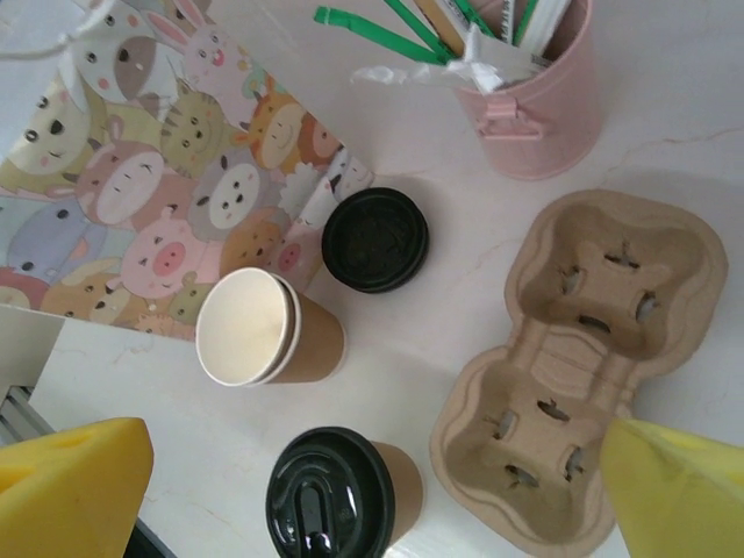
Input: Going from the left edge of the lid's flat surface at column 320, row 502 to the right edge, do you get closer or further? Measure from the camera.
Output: Closer.
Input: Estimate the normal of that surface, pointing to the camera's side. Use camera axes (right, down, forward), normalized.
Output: (-0.44, -0.30, -0.85)
